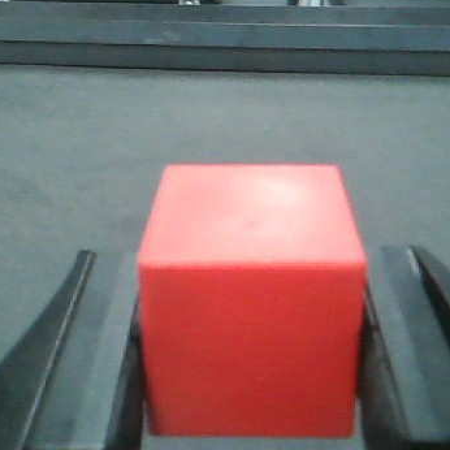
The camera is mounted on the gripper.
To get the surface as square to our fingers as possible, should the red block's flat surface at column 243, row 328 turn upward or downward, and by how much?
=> Turn it upward by 3°.
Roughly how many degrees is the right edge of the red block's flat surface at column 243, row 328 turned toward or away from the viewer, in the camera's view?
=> Toward the viewer by 1°.
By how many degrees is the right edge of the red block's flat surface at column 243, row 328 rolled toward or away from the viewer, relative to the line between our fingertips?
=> Toward the viewer by 1°.
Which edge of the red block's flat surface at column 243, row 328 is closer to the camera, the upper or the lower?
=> The upper edge.
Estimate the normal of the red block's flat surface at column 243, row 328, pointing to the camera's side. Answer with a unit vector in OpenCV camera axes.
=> x=-0.03, y=0.55, z=-0.83
